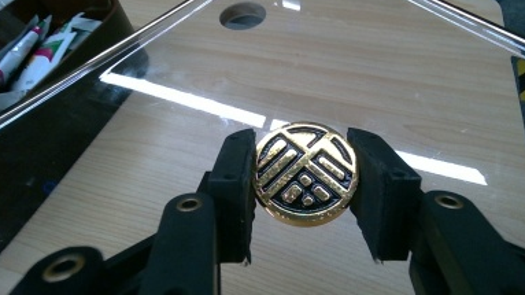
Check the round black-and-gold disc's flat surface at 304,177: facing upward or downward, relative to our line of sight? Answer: Upward
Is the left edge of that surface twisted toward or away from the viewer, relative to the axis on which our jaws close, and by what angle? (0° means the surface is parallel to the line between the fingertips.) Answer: 7 degrees away from the viewer
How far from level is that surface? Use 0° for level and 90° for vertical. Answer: 7 degrees
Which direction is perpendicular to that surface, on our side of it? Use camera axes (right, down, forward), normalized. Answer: (-0.14, -0.41, -0.90)
